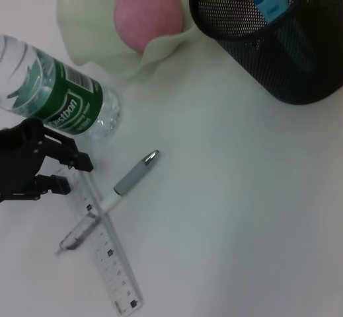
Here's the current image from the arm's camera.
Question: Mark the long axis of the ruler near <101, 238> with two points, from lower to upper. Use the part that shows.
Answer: <132, 313> and <71, 165>

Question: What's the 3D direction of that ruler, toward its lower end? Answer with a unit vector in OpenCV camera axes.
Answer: x=0.42, y=0.70, z=-0.57

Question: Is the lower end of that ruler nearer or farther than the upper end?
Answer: Nearer.

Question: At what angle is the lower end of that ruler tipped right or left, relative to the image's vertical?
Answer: 23° right.

